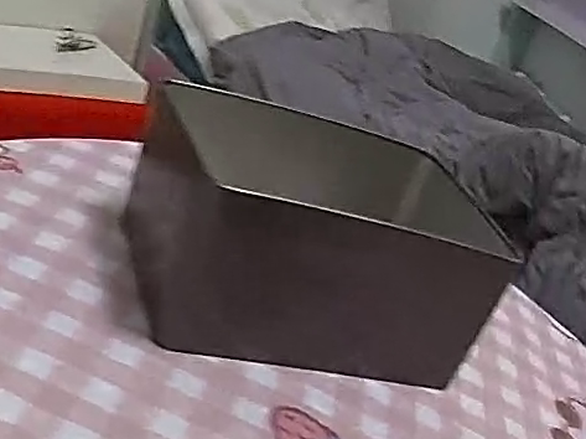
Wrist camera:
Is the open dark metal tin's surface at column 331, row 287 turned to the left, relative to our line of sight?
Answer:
no
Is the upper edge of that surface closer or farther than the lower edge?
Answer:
closer
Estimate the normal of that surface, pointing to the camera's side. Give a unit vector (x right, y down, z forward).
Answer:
[0.31, 0.52, -0.79]
